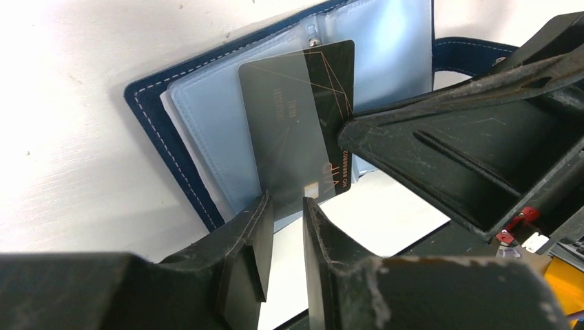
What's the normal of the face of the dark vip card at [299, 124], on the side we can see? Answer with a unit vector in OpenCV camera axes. (0.46, 0.39, -0.80)
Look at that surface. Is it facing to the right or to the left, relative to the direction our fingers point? to the right
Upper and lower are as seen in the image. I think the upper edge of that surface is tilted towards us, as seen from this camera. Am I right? yes
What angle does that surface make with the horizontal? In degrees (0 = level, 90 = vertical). 4 degrees
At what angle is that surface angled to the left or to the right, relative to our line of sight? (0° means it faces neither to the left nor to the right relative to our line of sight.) 30 degrees to the right
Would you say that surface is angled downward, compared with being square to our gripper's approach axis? no
